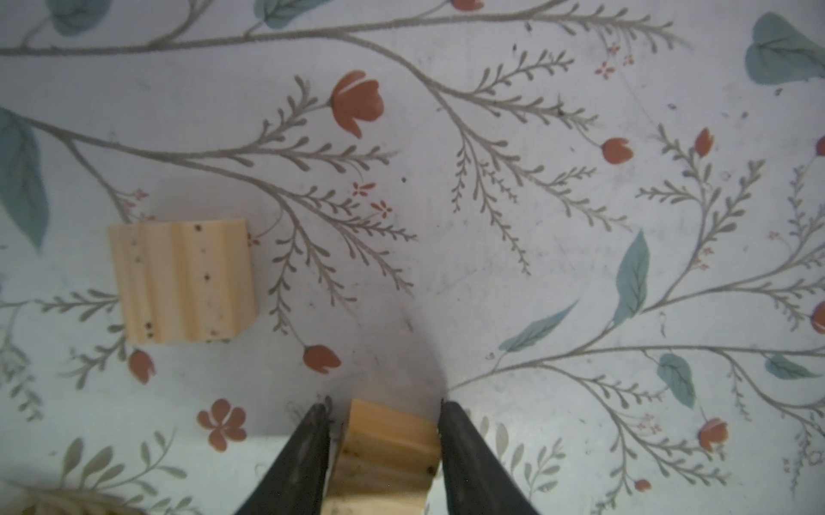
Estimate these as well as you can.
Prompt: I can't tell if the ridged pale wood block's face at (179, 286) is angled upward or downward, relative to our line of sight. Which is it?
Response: Down

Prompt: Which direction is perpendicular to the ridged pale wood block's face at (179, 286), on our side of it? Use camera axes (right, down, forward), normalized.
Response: (0.12, 0.18, -0.98)

